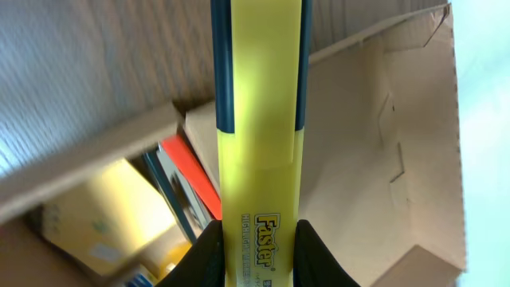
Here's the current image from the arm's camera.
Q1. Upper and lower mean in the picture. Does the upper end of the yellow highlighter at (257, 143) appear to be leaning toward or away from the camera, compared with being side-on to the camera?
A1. Toward

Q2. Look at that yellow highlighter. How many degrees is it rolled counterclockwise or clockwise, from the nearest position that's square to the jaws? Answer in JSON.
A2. {"direction": "none", "degrees": 0}

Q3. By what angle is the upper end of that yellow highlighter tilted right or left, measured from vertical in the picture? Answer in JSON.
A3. {"direction": "right", "degrees": 1}

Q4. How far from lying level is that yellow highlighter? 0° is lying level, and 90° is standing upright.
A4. 5°

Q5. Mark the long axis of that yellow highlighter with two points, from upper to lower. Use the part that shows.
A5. (259, 0) and (256, 286)

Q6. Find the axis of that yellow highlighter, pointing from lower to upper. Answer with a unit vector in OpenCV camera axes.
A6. (0.01, -0.93, -0.36)

